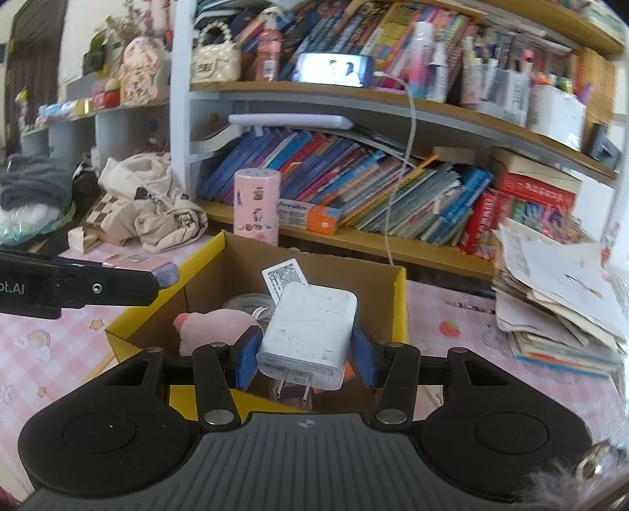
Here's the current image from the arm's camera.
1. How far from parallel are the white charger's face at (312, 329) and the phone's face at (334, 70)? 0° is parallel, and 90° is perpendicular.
59°
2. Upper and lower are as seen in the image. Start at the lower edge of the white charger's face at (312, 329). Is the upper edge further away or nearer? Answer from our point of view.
further away
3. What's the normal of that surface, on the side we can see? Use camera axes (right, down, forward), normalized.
(0.00, -0.77, -0.64)
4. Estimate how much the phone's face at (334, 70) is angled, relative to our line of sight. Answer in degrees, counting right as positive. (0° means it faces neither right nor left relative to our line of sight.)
-11
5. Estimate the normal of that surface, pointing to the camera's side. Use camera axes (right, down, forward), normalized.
(-0.24, 0.14, -0.96)
